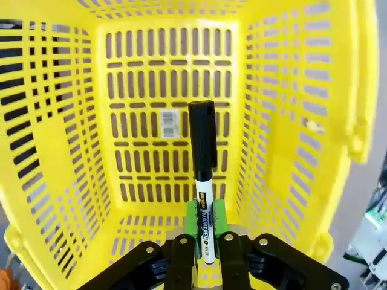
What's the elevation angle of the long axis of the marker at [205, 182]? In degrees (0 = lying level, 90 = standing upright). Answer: 4°.
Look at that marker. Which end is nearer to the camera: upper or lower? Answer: Upper.
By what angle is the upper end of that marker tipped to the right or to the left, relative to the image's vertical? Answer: Left by 2°.
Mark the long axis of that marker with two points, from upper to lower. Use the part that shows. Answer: [201, 101] and [207, 263]
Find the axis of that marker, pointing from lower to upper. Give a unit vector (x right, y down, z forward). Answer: x=-0.06, y=-0.96, z=-0.29
